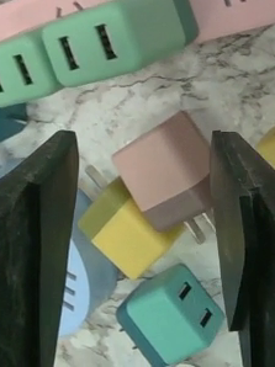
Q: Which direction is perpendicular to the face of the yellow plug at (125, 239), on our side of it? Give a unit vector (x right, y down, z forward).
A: (-0.49, 0.49, -0.73)
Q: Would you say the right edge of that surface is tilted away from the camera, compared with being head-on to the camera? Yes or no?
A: no
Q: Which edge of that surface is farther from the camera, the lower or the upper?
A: lower
